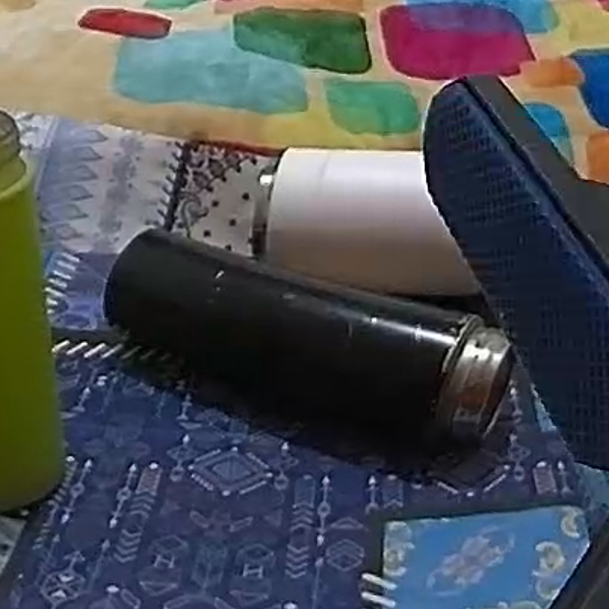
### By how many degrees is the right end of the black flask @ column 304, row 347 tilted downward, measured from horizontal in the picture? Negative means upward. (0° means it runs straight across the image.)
18

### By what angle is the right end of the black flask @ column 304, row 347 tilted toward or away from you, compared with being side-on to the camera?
Toward by 21°

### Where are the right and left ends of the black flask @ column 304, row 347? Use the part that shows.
column 502, row 405 and column 108, row 275

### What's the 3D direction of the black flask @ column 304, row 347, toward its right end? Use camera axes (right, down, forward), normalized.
x=0.88, y=0.31, z=-0.36

